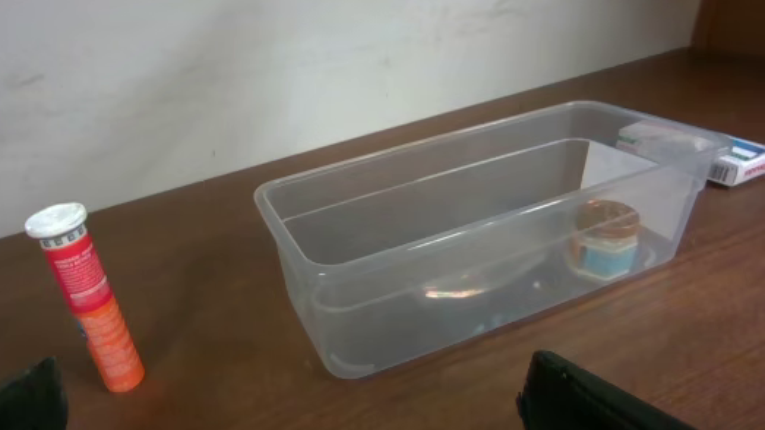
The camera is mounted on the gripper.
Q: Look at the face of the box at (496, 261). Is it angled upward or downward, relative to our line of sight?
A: Downward.
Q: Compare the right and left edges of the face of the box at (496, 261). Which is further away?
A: The right edge.
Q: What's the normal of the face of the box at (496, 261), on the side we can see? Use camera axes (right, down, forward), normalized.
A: (0.47, 0.47, -0.75)
